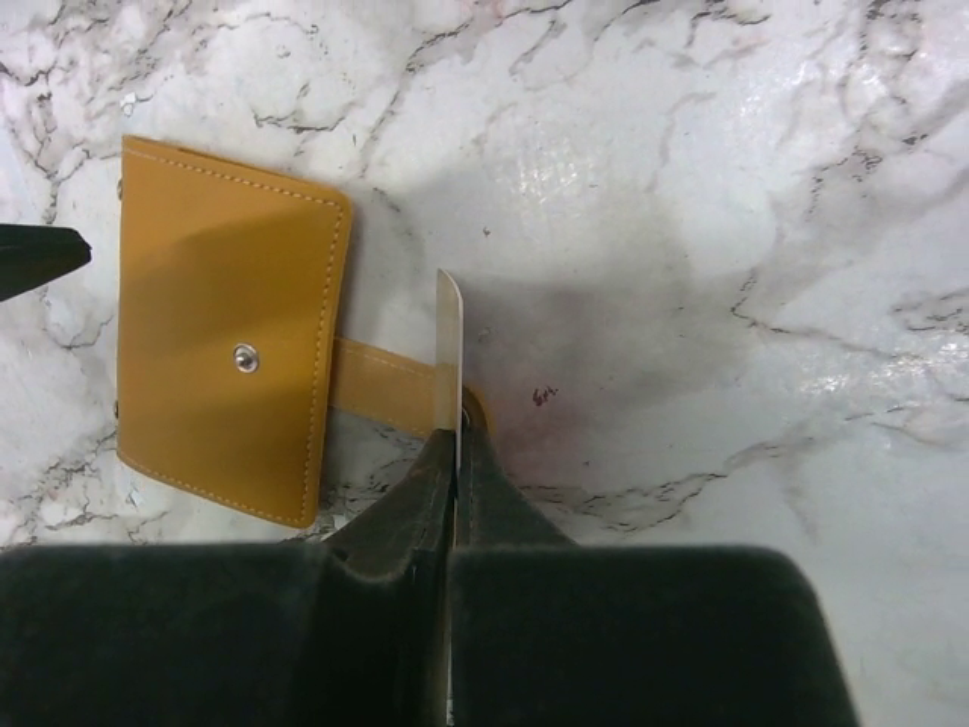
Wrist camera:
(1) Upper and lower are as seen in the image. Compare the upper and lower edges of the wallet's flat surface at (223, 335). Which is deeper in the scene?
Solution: the lower edge
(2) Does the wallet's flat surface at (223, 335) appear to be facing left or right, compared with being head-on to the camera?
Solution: left
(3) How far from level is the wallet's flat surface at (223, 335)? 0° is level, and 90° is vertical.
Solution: 2°
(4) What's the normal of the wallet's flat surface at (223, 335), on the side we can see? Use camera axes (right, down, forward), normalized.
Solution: [-0.33, 0.23, -0.92]
